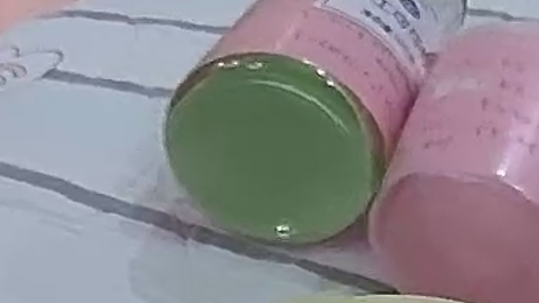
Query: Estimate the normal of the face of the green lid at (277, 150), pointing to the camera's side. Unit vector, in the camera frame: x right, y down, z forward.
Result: [-0.33, 0.48, -0.81]
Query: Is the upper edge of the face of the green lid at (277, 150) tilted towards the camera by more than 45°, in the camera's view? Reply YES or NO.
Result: NO
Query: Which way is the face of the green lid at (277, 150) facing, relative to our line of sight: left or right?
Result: left
